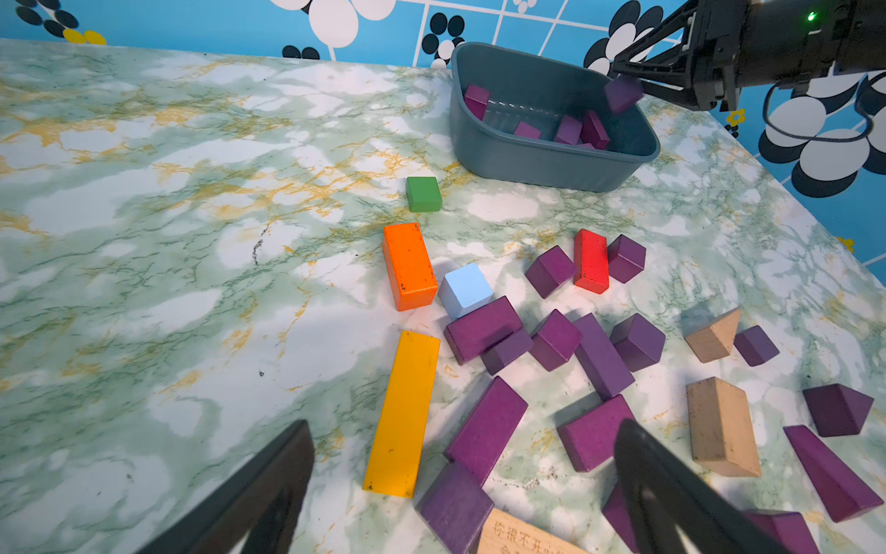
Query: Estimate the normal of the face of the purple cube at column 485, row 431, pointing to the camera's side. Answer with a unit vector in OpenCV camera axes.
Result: (0.23, -0.47, -0.85)
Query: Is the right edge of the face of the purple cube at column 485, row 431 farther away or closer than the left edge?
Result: Farther away.
